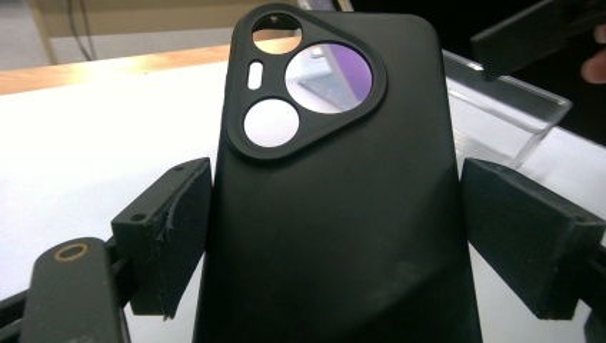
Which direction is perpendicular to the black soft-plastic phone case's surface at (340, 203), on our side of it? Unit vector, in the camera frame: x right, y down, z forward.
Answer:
(0.00, -0.31, -0.95)
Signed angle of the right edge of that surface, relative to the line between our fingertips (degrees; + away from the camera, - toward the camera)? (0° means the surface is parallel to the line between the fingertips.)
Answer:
0
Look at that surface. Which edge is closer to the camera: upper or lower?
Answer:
lower
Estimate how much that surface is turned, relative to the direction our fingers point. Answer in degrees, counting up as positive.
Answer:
35
